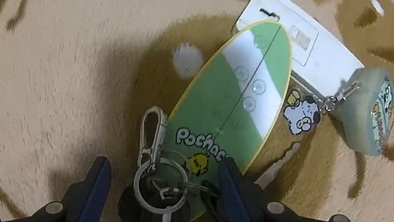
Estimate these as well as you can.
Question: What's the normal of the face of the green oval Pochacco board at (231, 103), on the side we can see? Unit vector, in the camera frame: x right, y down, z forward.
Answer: x=0.08, y=-0.14, z=-0.99

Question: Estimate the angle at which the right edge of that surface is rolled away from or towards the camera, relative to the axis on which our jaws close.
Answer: Towards by 4 deg

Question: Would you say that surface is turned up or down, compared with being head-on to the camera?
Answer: Up

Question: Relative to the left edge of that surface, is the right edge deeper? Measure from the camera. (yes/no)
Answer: Yes

